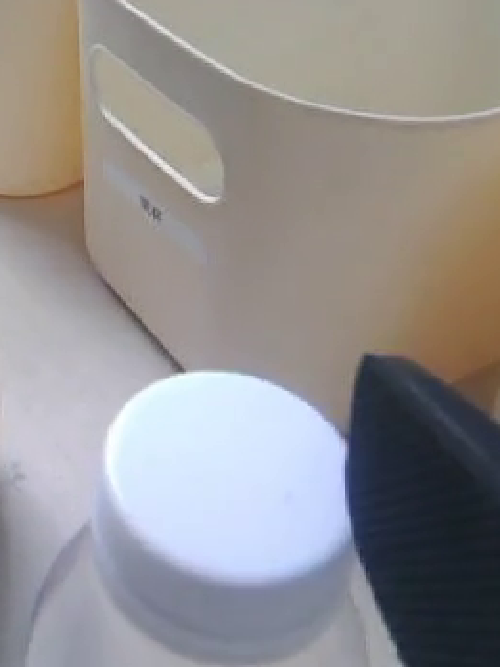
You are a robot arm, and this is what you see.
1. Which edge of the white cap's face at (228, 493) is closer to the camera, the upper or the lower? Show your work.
Normal (right, down, forward): [0.12, -0.71, -0.69]
Result: the lower edge
